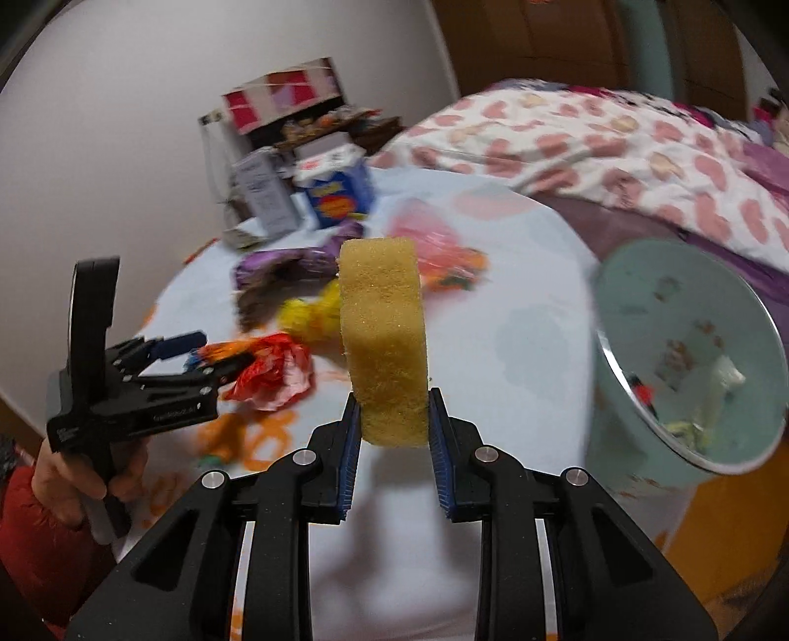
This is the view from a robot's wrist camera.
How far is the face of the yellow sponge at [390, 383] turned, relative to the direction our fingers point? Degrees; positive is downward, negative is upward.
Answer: 6
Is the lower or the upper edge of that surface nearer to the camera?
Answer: Upper
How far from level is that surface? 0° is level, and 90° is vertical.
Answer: 66°
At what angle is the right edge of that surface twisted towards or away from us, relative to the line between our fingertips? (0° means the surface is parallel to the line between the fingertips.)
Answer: Towards by 1°
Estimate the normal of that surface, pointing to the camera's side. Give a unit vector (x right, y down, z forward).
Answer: [-0.01, 0.35, -0.94]
